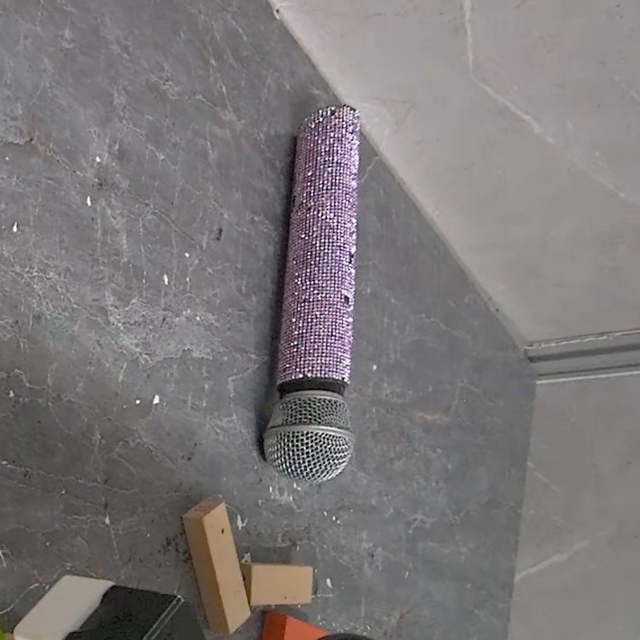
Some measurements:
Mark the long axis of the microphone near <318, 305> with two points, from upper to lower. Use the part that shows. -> <329, 106> and <307, 482>
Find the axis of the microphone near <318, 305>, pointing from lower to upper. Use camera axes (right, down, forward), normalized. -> [-0.01, -0.91, 0.41]
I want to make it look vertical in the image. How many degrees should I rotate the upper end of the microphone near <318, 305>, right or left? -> turn it 3° left
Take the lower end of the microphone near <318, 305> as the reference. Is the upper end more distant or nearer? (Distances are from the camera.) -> more distant
